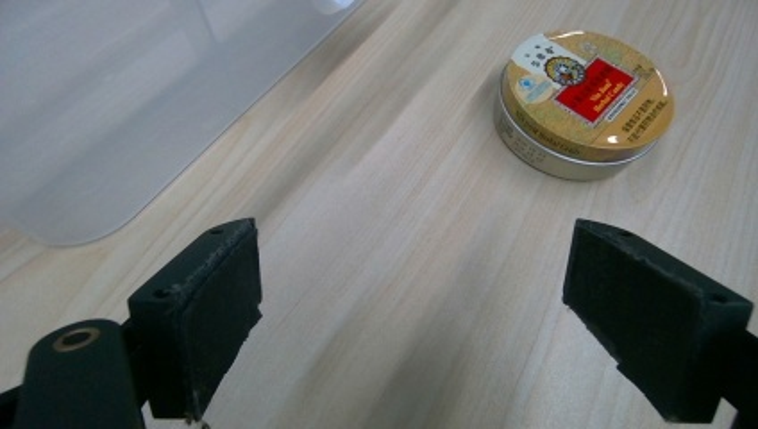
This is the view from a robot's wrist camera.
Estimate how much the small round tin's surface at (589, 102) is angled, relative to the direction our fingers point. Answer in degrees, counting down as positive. -45
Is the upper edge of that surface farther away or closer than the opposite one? farther away
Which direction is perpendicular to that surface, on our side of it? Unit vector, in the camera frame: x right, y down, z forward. x=0.02, y=-0.46, z=-0.89
